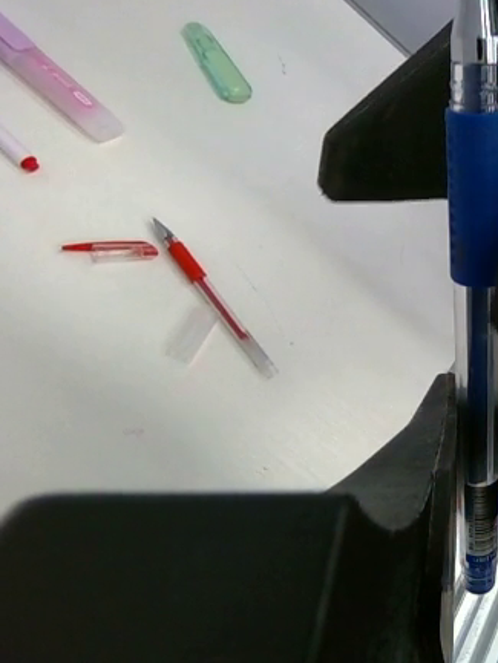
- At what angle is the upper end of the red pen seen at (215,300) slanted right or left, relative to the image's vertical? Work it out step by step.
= Ends: upper (153,219); lower (272,375)
Result: left by 37 deg
